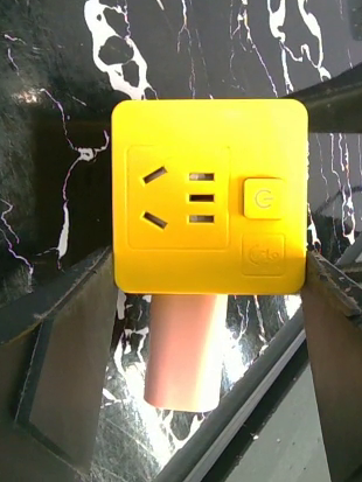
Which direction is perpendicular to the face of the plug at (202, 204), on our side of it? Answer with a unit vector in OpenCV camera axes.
x=-0.10, y=0.14, z=-0.99
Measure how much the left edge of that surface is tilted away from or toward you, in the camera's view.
away from me by 3 degrees
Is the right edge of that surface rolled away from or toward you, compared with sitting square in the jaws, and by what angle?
toward me by 2 degrees
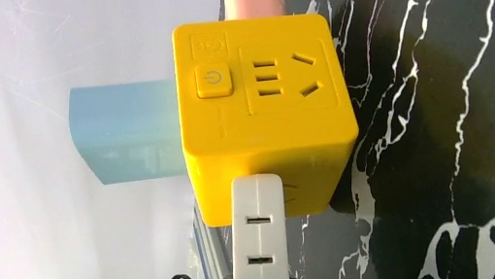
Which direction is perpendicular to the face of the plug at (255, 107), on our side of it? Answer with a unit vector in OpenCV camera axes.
x=-0.05, y=-0.56, z=-0.83
